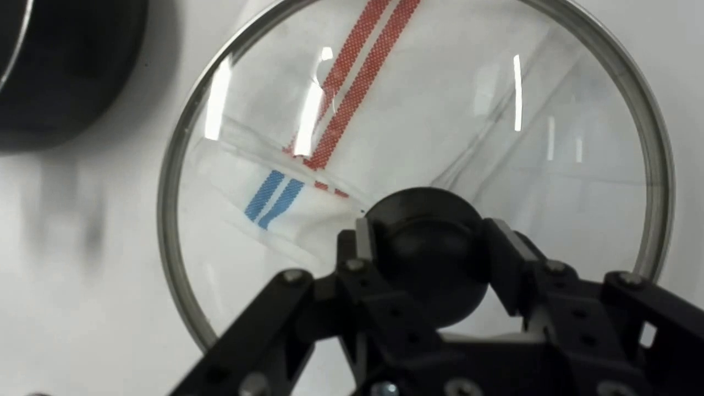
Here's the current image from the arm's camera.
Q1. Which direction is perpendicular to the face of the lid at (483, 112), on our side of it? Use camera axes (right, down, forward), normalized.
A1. x=-0.01, y=0.21, z=-0.98

